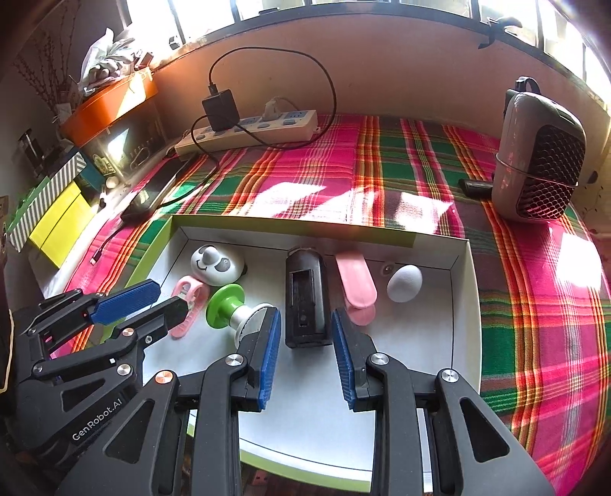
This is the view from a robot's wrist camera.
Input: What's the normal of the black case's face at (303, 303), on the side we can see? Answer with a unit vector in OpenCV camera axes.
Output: (-0.10, -0.56, -0.82)
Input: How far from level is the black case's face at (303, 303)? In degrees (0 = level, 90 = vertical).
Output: 5°
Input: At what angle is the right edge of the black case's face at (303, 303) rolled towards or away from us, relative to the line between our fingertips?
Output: Towards by 7°
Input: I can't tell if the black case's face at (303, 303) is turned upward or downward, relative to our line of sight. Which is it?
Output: Up
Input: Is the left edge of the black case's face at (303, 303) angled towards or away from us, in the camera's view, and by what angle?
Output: Away by 7°
